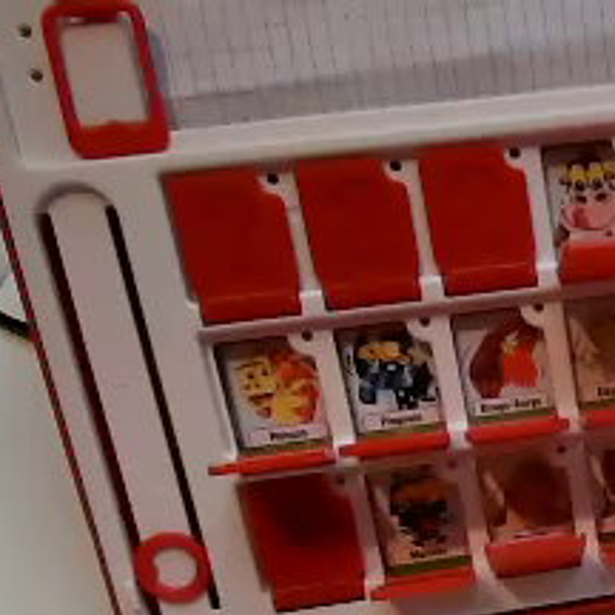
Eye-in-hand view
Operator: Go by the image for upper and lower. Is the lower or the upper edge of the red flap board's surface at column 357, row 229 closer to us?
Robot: Lower
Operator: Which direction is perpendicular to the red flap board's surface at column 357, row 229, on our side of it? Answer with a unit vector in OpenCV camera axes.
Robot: x=-0.17, y=-0.08, z=-0.98
